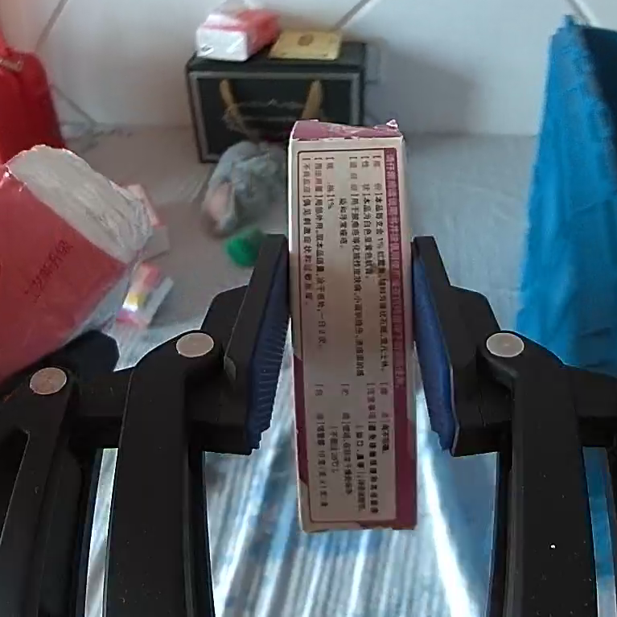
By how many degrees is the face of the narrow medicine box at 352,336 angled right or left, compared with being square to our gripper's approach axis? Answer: Left by 1 deg
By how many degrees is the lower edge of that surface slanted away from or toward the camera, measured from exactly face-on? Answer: Away by 3 deg
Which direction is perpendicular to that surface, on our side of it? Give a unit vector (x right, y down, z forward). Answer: [-0.09, 0.00, -1.00]
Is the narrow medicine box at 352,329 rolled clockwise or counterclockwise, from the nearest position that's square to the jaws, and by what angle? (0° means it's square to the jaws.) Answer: Counterclockwise by 1 deg
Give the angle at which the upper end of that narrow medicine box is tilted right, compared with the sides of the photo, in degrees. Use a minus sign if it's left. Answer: -1
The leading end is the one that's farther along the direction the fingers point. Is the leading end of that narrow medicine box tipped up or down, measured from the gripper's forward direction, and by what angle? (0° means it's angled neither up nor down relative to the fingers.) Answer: Up by 53 deg
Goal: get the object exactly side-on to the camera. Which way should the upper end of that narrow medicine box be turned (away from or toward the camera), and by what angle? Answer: Turn it away from the camera by 3 deg
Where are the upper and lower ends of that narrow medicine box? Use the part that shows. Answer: 349,121 and 356,532
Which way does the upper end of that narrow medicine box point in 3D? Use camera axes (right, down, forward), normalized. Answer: [0.00, -1.00, 0.00]
